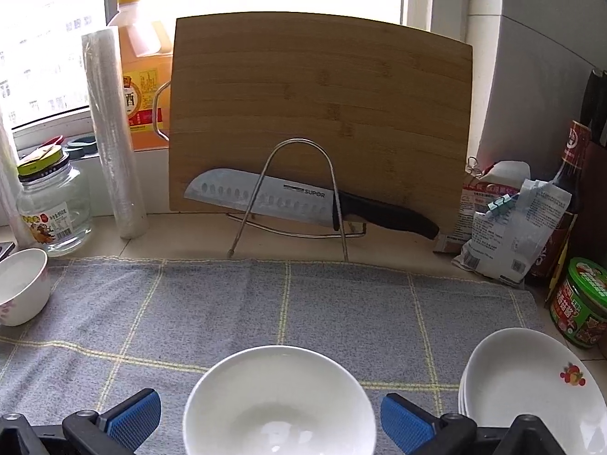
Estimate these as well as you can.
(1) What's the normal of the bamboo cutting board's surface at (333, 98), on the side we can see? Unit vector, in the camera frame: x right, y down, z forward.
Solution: x=0.00, y=0.22, z=-0.98
